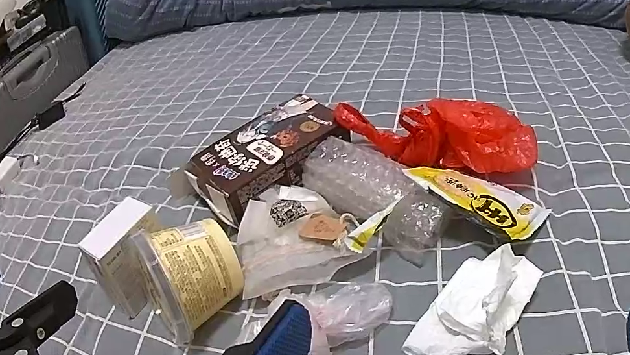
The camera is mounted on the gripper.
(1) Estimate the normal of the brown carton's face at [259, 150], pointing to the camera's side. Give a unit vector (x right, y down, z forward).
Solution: (-0.18, -0.76, -0.62)
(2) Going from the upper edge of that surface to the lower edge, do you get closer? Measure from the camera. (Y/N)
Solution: Y
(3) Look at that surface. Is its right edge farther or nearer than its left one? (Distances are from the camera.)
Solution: nearer
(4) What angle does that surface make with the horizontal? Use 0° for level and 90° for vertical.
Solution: 3°
